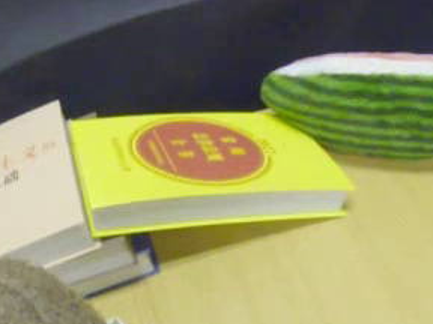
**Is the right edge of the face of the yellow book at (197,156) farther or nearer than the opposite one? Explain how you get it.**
Normal (right, down, forward): (0.16, -0.84, -0.52)
Result: farther

